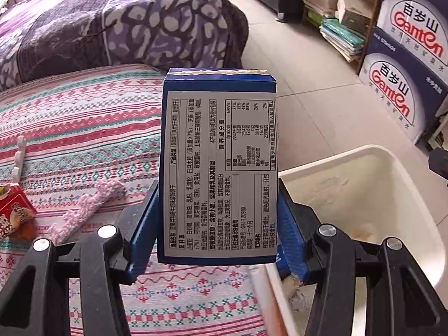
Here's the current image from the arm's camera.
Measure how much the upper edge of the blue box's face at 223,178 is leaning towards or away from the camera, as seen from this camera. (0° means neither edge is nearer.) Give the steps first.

Normal (right, down, forward): (0.08, -0.04, -1.00)
Result: 0°

